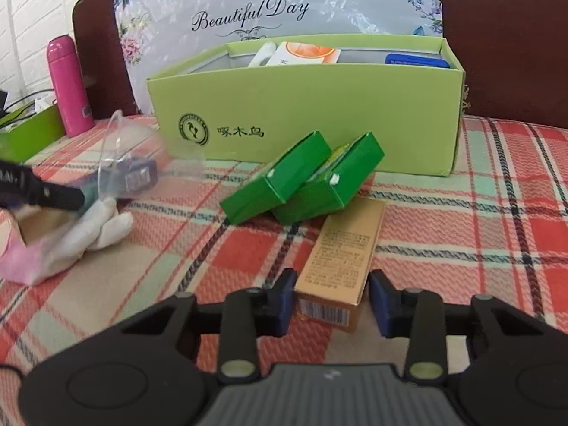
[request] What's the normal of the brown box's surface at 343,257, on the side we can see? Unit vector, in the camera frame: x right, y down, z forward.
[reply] [-0.12, -0.80, -0.59]
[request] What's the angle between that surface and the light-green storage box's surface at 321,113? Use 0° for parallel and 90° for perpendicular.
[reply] 86°
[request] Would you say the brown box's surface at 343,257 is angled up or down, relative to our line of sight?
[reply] up
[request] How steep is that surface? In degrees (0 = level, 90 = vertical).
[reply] 3°
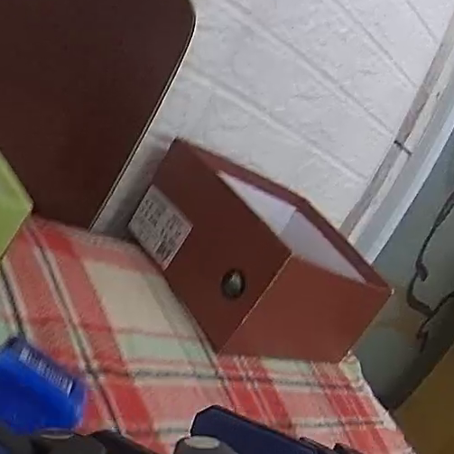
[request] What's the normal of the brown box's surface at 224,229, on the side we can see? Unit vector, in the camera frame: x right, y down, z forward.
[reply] [-0.56, -0.15, -0.81]
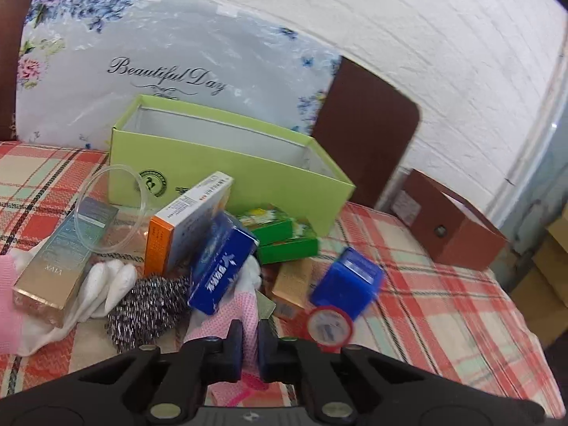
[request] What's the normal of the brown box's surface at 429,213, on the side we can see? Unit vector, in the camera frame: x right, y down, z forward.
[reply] [-0.88, -0.15, -0.46]
